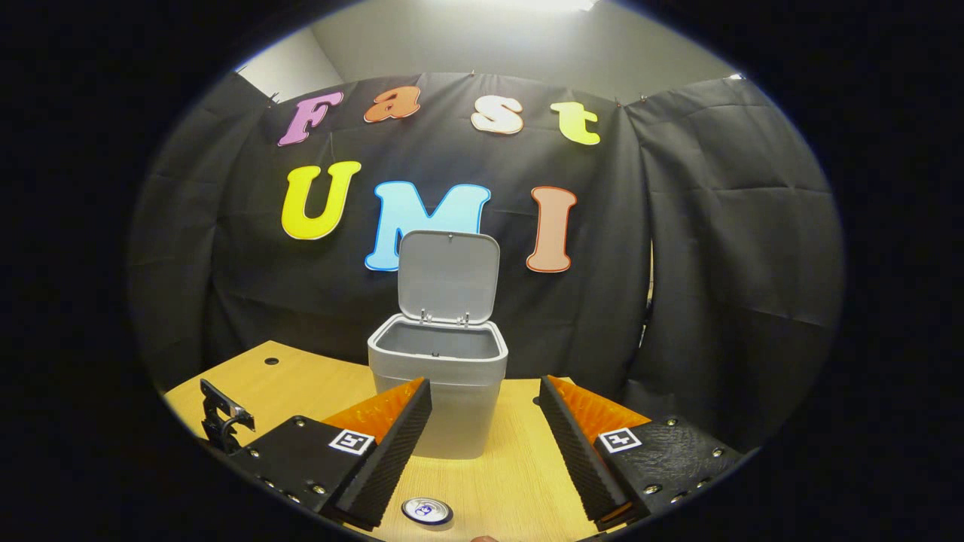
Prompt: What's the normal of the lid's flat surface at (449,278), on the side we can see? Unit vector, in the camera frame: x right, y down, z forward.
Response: [0.09, 0.20, -0.98]

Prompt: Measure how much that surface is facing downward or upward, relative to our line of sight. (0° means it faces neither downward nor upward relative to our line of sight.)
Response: 14° downward

